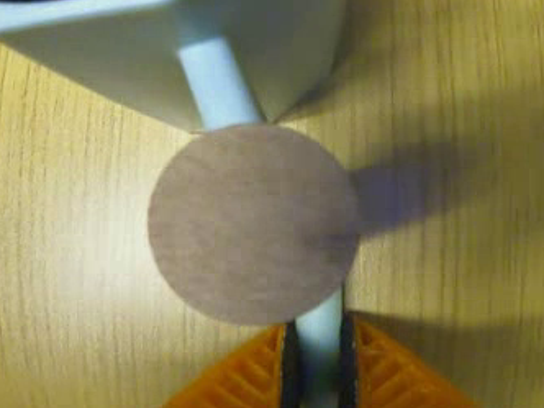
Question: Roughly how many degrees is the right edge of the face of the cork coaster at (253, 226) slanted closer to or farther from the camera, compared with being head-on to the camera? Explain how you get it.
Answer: Normal (right, down, forward): x=-0.13, y=-0.04, z=-0.99
Result: Closer by 9°.

